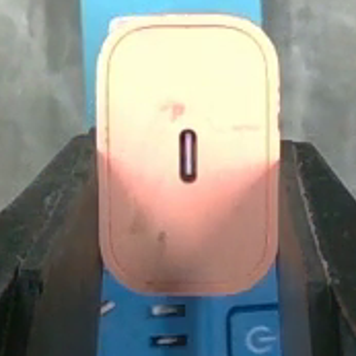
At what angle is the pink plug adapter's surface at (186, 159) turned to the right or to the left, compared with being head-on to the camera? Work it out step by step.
Normal (right, down, forward): x=-0.06, y=0.20, z=-0.98
Result: To the left by 3 deg.

